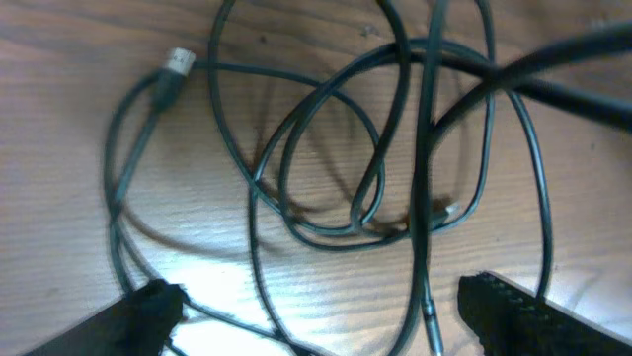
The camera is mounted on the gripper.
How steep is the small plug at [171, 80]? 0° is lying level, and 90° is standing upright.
4°

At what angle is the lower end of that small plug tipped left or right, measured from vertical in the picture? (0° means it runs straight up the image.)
24° left

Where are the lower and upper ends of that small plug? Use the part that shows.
[157, 112] and [186, 48]

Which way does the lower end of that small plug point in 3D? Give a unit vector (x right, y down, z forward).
[-0.41, 0.91, -0.01]

